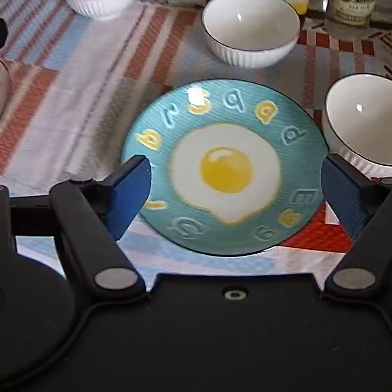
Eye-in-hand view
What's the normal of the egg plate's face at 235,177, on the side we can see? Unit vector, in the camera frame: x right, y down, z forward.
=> (-0.04, -0.44, -0.90)
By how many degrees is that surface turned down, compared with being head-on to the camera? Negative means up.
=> -29
